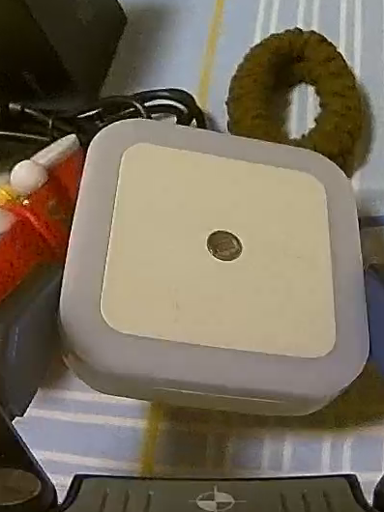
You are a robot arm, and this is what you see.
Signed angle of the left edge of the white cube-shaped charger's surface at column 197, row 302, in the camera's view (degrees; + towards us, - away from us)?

8

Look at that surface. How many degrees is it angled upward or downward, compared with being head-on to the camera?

21° up

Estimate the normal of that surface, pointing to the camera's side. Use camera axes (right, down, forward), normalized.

x=0.12, y=-0.41, z=-0.90

